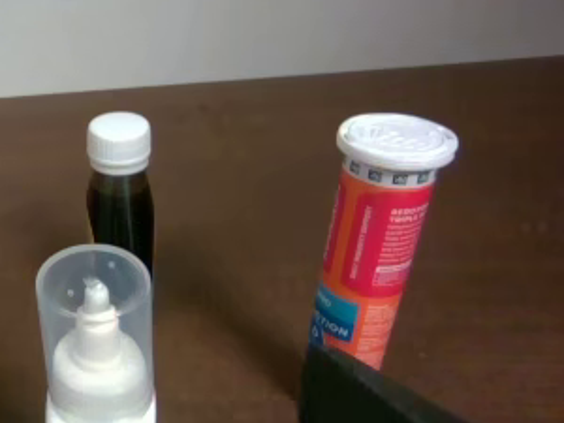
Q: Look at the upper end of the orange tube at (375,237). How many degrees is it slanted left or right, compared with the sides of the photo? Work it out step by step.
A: Ends: upper (406,114); lower (344,358)
Result: 14° right
